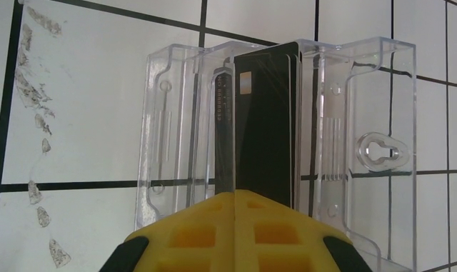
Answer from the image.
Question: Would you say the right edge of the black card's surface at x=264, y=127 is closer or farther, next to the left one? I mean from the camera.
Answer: Closer

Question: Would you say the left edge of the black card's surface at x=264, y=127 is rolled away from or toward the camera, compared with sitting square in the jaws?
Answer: Away

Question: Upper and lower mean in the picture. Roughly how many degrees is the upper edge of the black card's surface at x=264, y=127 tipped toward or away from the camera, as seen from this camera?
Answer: Away by 5°

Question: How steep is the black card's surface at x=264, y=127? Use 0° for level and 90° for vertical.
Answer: 69°

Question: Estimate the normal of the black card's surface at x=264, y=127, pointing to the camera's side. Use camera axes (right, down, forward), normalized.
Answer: [-0.67, -0.06, -0.74]

